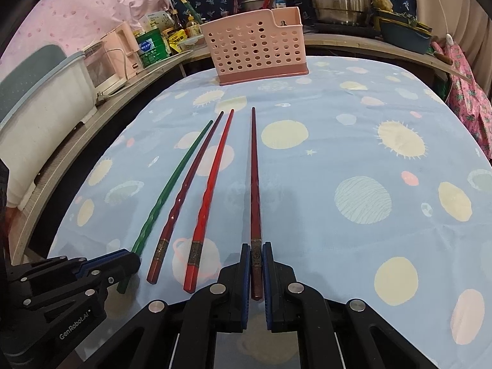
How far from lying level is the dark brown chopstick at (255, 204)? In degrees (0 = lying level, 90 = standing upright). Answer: 4°
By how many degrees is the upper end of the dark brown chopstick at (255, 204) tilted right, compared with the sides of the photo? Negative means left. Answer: -1
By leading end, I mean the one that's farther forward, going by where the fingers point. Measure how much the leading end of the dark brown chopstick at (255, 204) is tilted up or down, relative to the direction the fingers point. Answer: 35° up
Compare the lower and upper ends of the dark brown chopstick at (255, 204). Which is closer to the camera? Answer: lower
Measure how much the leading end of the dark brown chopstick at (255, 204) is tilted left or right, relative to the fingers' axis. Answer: 2° left
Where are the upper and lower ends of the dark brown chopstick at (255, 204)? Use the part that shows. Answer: (253, 107) and (258, 300)
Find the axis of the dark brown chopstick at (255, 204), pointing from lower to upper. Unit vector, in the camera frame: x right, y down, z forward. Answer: x=0.01, y=-0.71, z=0.70
